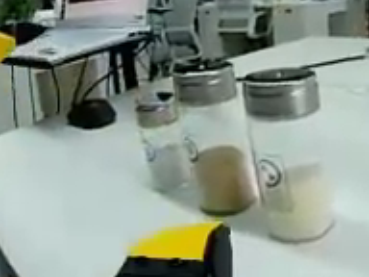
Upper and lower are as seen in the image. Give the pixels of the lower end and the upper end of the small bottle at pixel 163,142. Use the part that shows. 176,189 and 152,94
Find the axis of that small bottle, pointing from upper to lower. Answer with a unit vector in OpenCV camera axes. [0.21, 0.91, 0.35]
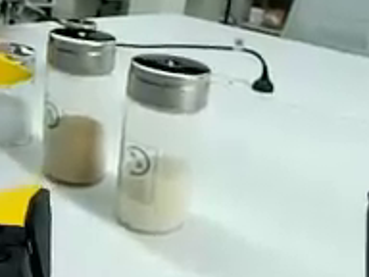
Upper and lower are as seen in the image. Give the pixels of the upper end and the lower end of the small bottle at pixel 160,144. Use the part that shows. 173,56 and 149,231
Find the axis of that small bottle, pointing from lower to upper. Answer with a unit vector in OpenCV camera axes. [0.15, -0.91, -0.38]
